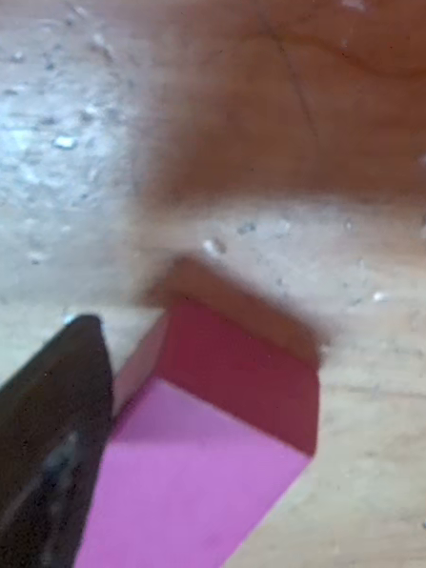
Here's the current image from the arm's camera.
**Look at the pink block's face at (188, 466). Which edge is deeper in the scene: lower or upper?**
Lower

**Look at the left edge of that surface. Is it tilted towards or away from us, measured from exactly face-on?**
Away

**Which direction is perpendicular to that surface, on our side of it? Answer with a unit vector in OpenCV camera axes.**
(-0.14, 0.64, -0.75)

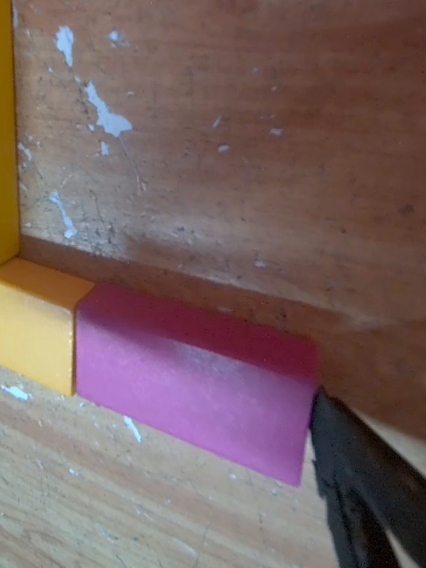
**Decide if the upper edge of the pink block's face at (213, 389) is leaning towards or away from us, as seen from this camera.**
Towards

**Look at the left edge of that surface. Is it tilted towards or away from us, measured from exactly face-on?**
Away

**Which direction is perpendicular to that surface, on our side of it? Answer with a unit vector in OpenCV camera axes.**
(-0.26, 0.42, -0.87)

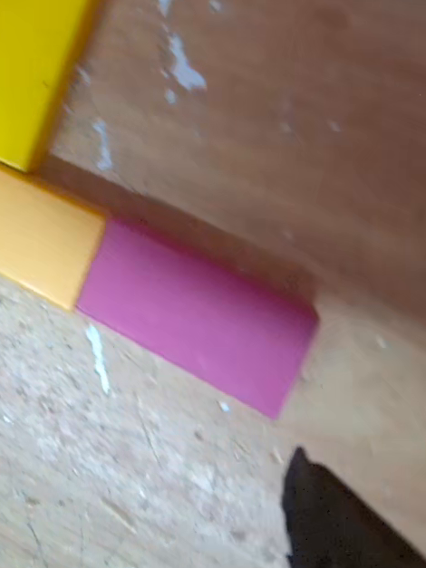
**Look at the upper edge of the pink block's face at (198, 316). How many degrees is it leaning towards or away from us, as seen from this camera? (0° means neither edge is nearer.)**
13 degrees towards

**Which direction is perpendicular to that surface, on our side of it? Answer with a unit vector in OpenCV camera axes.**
(-0.03, 0.18, -0.98)

